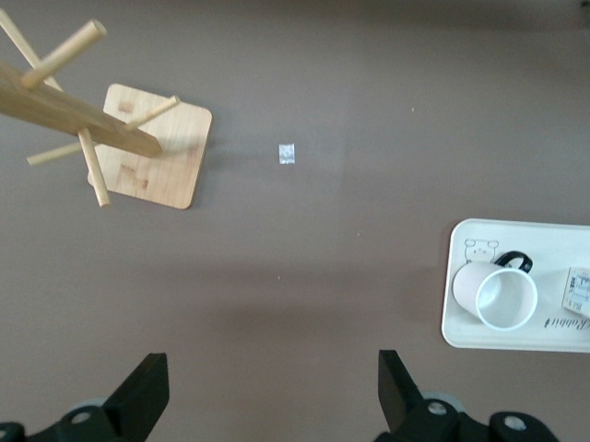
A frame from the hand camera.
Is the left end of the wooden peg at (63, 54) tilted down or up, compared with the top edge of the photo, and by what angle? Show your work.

Ends: left (24, 86); right (101, 24)
Result: down by 38 degrees

